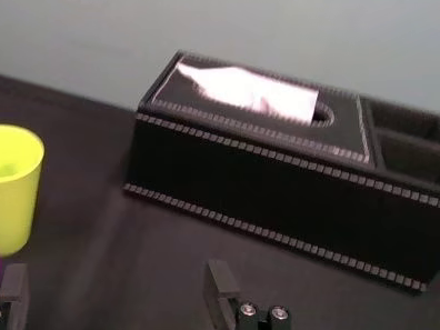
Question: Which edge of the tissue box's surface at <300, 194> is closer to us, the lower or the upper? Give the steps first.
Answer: Normal (right, down, forward): [-0.17, 0.55, -0.82]
Result: upper

